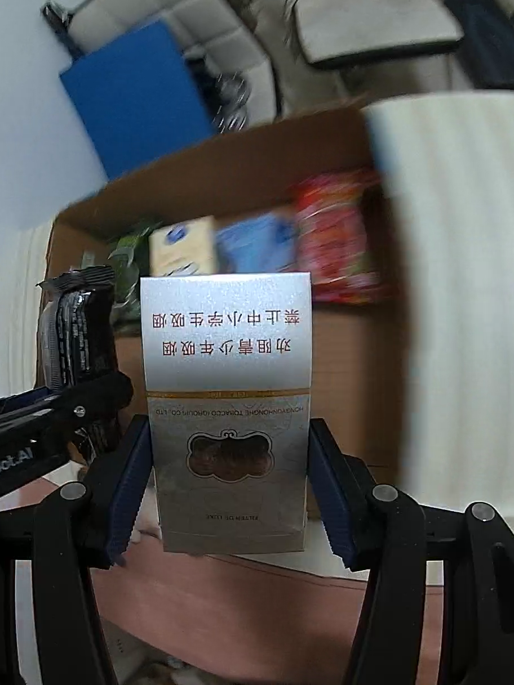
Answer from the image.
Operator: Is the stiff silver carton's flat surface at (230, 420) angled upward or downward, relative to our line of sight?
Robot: Down.
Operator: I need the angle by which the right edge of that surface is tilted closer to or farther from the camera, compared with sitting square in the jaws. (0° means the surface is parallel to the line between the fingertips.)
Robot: Closer by 4 degrees.
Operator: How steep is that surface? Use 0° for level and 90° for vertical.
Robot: 27 degrees.
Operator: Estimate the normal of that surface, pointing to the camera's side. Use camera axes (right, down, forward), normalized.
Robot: (0.02, 0.09, -1.00)
